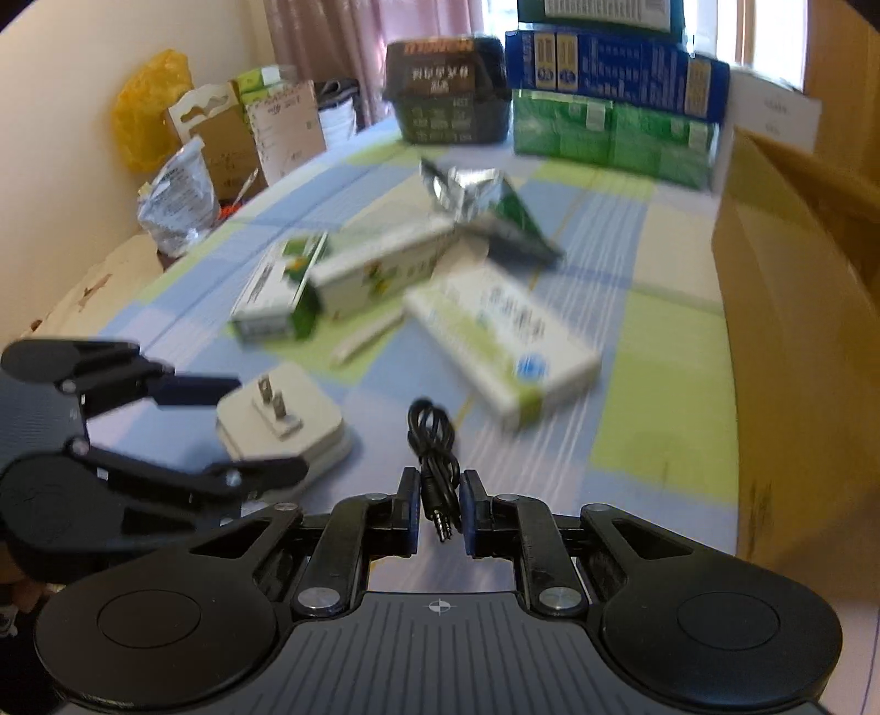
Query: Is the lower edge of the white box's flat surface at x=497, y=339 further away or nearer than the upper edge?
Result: Nearer
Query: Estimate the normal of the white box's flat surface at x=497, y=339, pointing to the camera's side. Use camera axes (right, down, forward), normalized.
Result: x=-0.09, y=-0.71, z=-0.70
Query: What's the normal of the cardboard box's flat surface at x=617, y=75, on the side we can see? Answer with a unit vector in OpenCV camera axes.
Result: x=-0.45, y=0.67, z=-0.59
